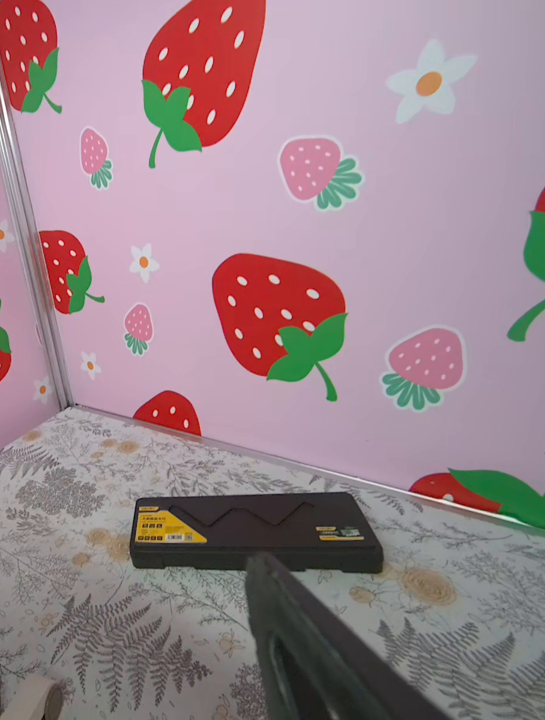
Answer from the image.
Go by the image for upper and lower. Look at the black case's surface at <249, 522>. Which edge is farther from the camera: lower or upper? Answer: upper
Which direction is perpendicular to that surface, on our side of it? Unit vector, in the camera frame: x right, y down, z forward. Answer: [-0.07, -0.93, -0.35]
